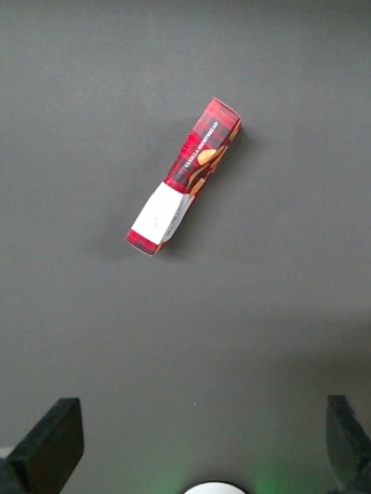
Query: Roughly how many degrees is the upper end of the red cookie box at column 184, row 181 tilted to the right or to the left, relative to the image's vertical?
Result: To the right by 33°
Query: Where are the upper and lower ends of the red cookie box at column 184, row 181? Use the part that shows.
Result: column 231, row 109 and column 139, row 250
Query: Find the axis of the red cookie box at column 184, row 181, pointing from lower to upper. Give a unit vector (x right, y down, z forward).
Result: [0.54, -0.82, -0.17]
